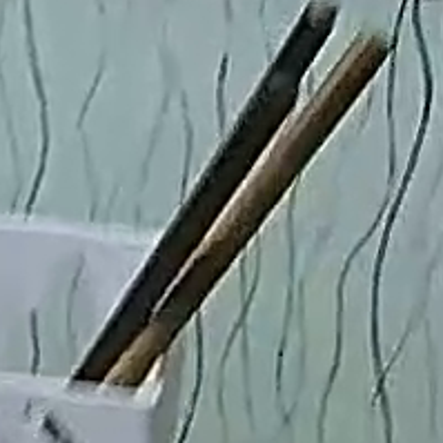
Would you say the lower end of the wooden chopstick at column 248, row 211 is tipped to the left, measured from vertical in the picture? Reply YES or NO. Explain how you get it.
Ends: lower column 116, row 392; upper column 380, row 31
Result: YES
